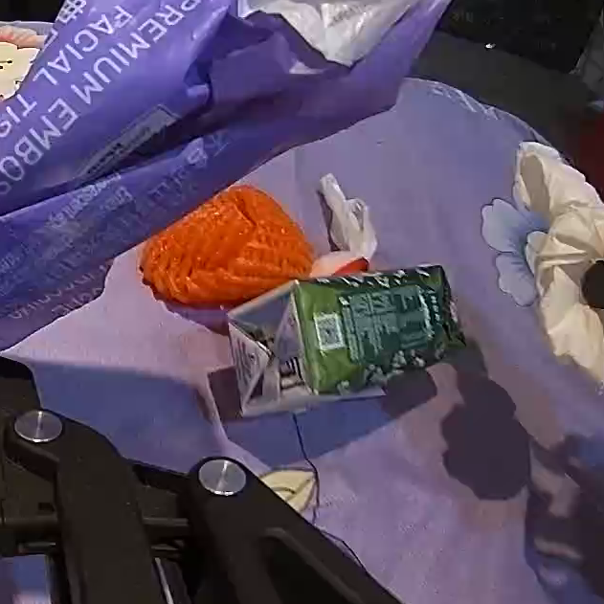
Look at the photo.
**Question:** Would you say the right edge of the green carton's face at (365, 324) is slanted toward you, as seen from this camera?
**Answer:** no

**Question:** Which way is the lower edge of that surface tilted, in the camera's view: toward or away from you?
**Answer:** toward me

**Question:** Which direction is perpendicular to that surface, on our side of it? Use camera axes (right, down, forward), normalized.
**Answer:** x=0.62, y=-0.30, z=-0.73

